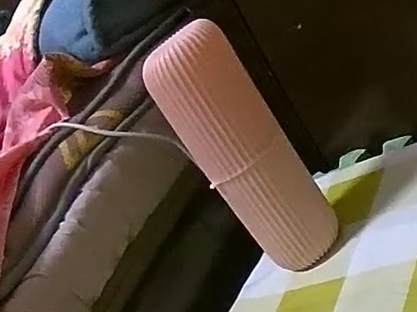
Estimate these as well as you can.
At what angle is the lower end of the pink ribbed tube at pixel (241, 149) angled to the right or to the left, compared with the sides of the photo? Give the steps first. Ends: lower (317, 261); upper (172, 34)
Result: 32 degrees right
